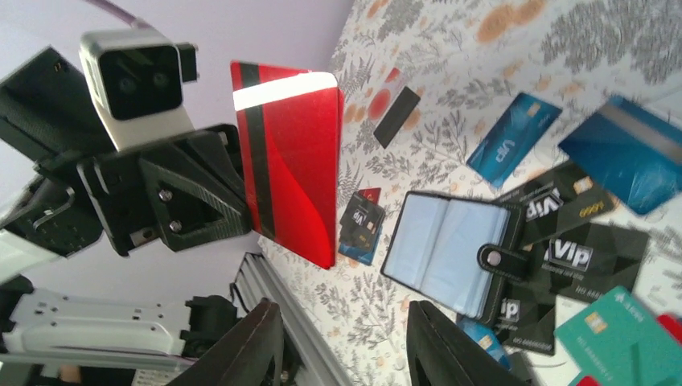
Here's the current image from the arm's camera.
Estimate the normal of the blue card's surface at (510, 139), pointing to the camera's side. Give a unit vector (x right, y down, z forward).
(-0.82, -0.32, -0.49)
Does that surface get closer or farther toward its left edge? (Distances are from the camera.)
farther
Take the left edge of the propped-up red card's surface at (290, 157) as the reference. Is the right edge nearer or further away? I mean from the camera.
nearer
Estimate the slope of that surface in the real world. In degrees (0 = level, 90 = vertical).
46°
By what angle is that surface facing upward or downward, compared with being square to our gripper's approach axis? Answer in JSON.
{"direction": "down", "degrees": 2}
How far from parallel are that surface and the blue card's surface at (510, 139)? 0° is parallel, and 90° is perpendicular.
45°
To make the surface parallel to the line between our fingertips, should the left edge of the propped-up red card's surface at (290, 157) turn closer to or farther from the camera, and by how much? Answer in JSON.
{"turn": "closer", "degrees": 34}
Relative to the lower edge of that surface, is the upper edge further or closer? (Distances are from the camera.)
closer
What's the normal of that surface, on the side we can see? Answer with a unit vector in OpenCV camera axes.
(-0.58, 0.38, -0.72)
